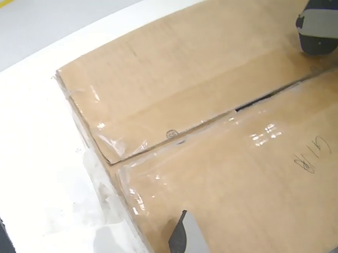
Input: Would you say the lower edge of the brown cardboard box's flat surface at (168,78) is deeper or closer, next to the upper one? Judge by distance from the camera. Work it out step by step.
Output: Normal (right, down, forward): (0.19, -0.55, -0.81)
Result: closer
